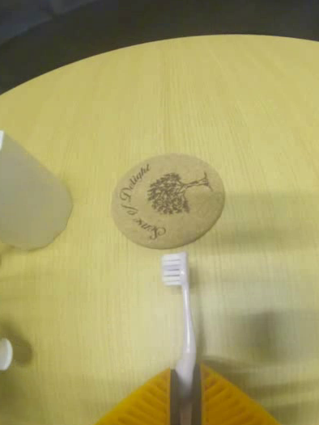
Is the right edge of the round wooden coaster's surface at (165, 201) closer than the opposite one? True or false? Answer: true
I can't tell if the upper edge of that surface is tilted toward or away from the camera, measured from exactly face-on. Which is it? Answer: away
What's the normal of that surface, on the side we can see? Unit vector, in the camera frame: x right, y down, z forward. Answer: [-0.22, -0.48, -0.85]
